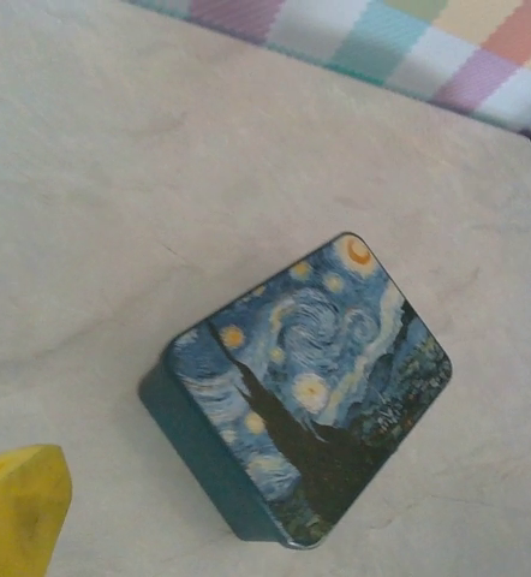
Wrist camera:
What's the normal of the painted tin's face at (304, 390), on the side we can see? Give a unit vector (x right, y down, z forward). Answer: x=0.43, y=-0.40, z=-0.81
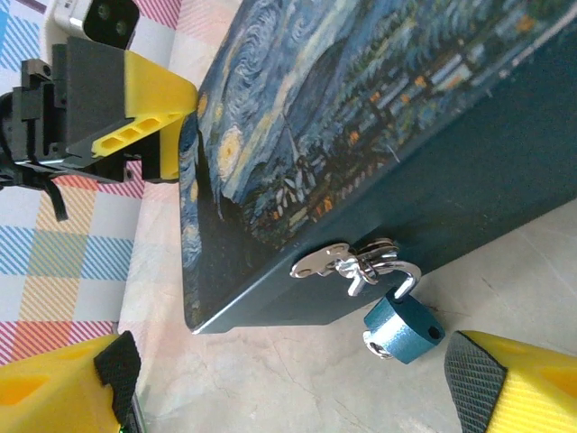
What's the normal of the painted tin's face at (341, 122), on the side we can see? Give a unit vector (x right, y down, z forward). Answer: x=-0.82, y=-0.14, z=-0.55
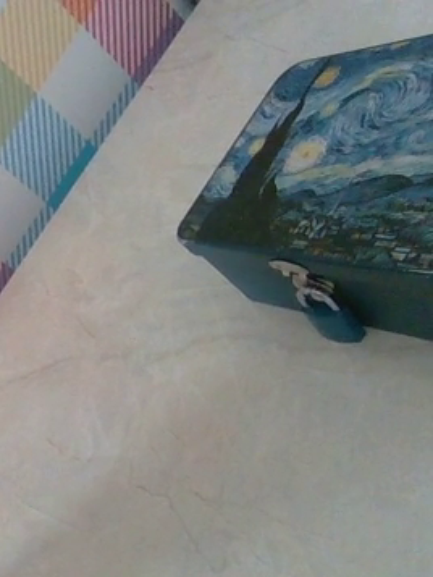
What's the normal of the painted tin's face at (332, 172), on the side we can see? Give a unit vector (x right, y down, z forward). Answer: x=-0.55, y=-0.53, z=-0.64
